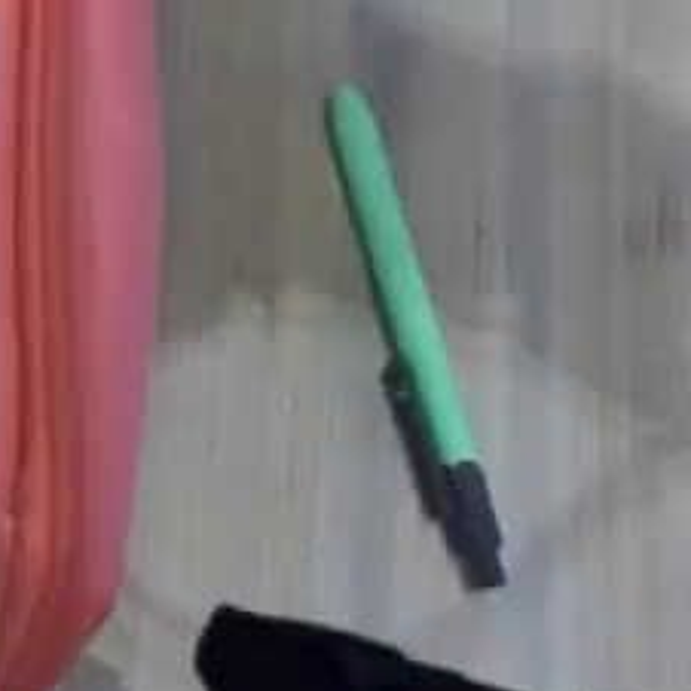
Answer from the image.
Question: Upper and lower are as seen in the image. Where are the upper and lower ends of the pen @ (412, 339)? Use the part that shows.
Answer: (342, 87) and (481, 588)

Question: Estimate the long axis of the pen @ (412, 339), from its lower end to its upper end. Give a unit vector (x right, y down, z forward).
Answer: x=-0.25, y=-0.93, z=0.27

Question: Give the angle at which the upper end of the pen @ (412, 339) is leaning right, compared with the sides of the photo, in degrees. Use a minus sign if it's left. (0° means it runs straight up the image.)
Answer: -15

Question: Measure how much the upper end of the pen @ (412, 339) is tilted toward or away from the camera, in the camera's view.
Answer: 16 degrees away from the camera.

